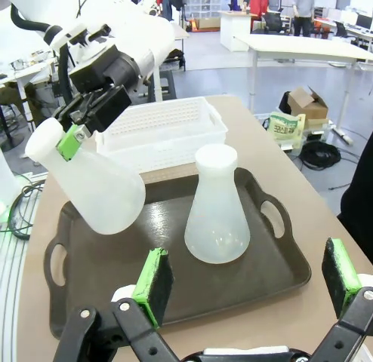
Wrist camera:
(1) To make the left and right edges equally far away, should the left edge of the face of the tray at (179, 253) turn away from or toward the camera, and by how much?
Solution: turn it toward the camera by 9°
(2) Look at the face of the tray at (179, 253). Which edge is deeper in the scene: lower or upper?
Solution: upper
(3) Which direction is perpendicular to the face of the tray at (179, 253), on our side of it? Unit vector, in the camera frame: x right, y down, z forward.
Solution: (-0.09, -0.76, -0.64)
